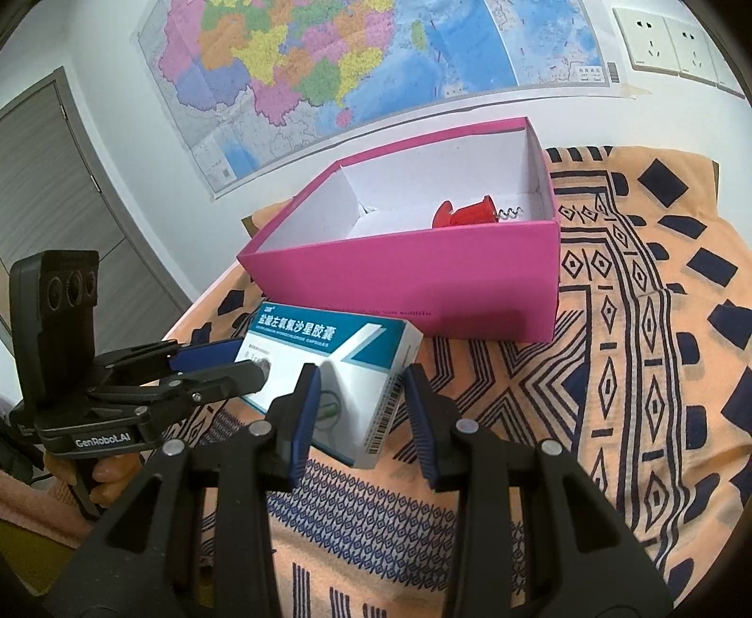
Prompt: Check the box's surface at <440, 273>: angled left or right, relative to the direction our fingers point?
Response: Left.

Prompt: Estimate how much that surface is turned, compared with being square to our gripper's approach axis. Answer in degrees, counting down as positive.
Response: 38

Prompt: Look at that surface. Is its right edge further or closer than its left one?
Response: Closer.

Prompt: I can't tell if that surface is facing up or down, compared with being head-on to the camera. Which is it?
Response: Down.

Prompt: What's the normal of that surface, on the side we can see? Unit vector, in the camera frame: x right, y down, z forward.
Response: x=-0.38, y=0.75, z=-0.55

